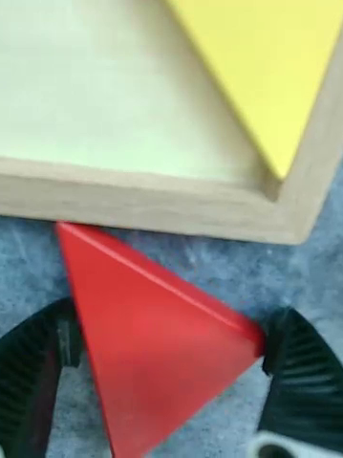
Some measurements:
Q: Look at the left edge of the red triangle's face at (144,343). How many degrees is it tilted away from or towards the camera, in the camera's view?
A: Towards the camera by 6 deg
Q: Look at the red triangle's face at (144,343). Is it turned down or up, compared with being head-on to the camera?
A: Down
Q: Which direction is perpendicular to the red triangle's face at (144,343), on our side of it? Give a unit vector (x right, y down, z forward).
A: [0.14, 0.51, -0.85]
